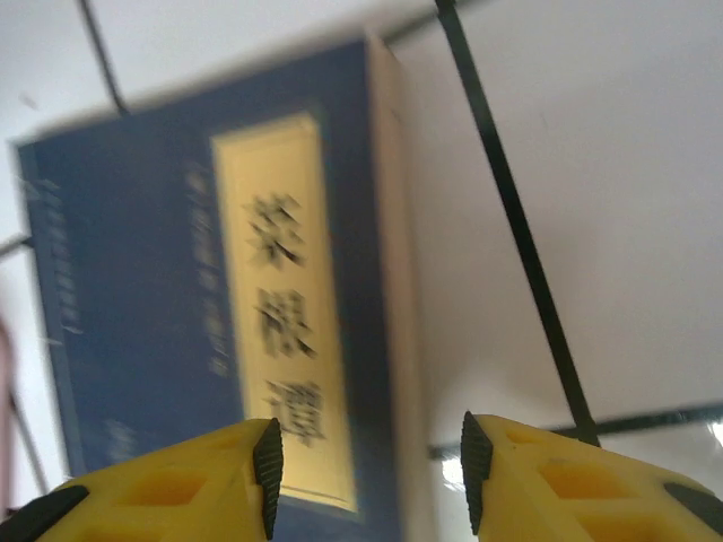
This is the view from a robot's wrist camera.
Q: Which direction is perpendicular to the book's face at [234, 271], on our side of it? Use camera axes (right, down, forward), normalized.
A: [-0.42, 0.14, -0.90]
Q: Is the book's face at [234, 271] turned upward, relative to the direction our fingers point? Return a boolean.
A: true
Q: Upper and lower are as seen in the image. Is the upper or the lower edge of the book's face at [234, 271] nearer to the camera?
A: upper
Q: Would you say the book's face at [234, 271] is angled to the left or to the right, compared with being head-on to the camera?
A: left
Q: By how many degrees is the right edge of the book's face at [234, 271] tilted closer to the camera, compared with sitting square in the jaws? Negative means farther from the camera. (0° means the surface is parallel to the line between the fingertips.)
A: 24
